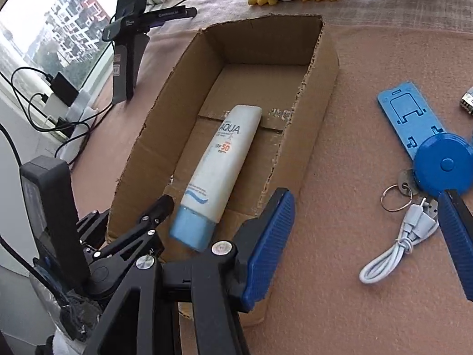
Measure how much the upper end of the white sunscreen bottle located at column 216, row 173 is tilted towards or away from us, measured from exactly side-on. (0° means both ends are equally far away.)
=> 12 degrees away.
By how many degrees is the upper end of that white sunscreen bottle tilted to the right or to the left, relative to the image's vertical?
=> 24 degrees right.
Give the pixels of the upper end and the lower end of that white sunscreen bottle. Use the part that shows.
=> column 251, row 102 and column 187, row 246
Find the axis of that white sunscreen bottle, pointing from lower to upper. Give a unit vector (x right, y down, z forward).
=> [0.41, -0.89, 0.20]
